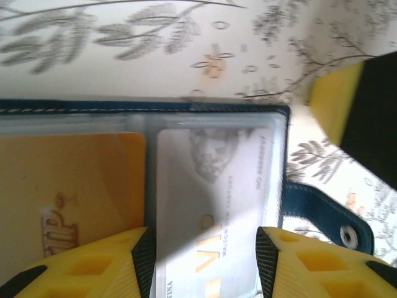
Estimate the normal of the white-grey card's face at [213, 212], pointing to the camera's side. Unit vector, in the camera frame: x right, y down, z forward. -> (0.48, 0.18, -0.86)
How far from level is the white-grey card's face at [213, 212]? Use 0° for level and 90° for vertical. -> 1°
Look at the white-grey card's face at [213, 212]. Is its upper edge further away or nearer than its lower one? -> nearer
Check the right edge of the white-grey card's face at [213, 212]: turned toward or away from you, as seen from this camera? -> away
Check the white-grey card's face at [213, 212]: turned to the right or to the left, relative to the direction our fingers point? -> right
